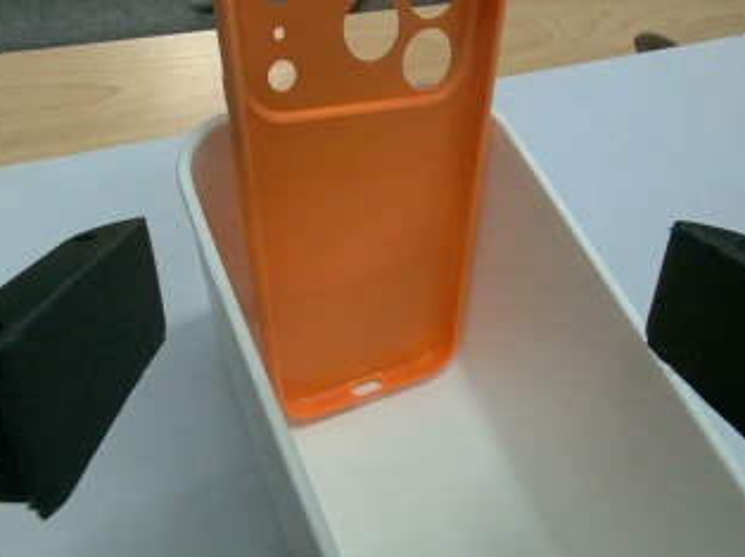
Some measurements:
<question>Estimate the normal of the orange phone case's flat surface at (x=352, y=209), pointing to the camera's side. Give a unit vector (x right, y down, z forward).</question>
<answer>(0.39, 0.51, -0.76)</answer>
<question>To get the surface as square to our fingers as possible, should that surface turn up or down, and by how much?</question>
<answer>Turn it up by 17°</answer>
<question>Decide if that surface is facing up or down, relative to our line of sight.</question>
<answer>Down</answer>
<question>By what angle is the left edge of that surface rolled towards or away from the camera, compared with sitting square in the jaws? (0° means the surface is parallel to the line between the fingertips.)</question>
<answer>Towards by 23°</answer>
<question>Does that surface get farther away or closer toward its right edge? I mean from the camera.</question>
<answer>Farther away</answer>
